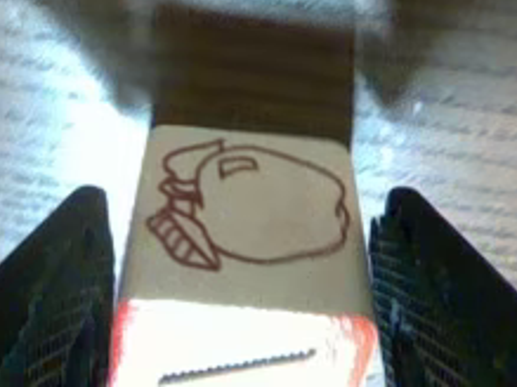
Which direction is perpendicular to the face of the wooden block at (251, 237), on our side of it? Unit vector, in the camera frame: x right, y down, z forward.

x=0.15, y=-0.72, z=-0.68

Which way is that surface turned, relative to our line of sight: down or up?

up

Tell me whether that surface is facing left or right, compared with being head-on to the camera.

right

